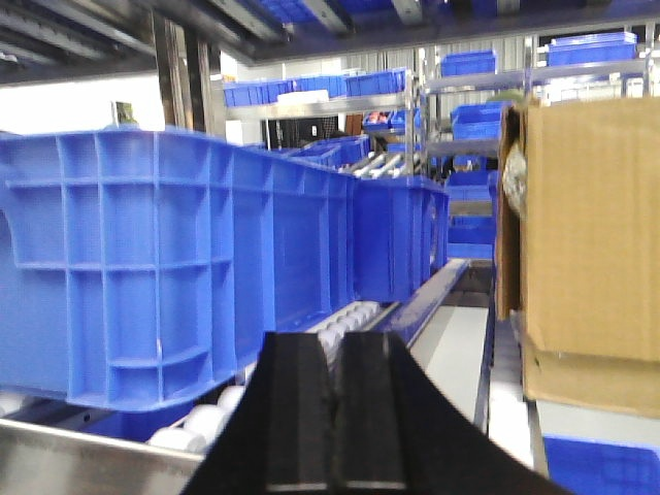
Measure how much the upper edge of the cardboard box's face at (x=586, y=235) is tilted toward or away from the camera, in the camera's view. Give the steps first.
Normal (right, down, forward): [-0.40, 0.06, -0.91]
Result: Toward by 2°
